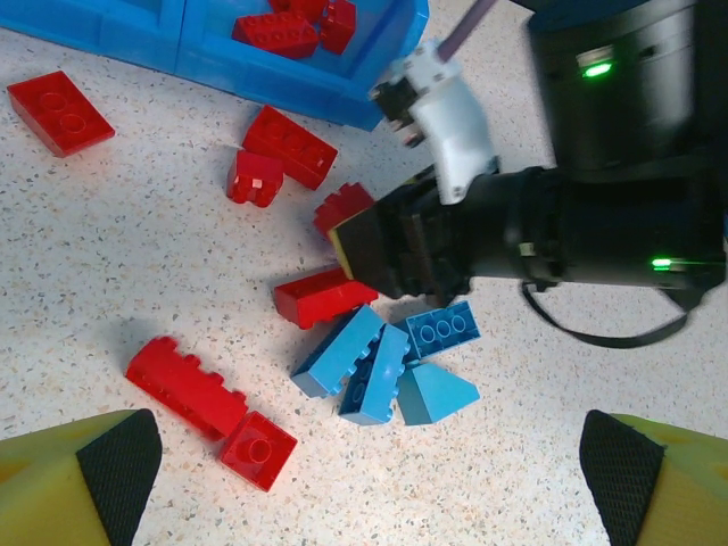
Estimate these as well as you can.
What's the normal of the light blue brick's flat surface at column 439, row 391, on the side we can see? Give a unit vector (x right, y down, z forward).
x=0.48, y=-0.31, z=-0.82
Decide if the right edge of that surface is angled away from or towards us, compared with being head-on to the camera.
Away
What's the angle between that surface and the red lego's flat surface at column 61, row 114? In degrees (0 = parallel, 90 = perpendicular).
1 degree
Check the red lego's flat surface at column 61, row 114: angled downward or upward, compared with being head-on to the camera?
Up
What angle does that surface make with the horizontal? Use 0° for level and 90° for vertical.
2 degrees
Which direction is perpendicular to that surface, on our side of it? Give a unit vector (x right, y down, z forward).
x=0.48, y=-0.30, z=-0.83
